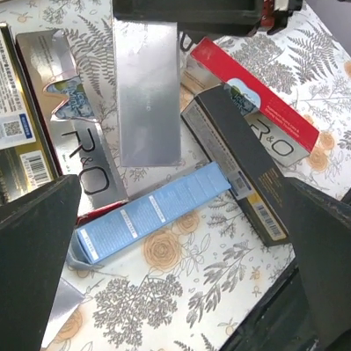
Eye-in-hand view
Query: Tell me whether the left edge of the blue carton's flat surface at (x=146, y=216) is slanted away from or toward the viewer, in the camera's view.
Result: Toward.
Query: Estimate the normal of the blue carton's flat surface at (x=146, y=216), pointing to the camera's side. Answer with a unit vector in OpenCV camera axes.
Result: (0.37, -0.30, -0.88)
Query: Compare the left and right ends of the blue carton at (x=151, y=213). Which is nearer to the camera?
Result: Left.
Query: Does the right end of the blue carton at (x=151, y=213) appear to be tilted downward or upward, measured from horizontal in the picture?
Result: Up.
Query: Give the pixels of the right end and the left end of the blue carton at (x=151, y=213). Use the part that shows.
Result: (x=224, y=174) and (x=72, y=255)
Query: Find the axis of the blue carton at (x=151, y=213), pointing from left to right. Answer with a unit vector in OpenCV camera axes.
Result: (0.79, -0.39, 0.47)
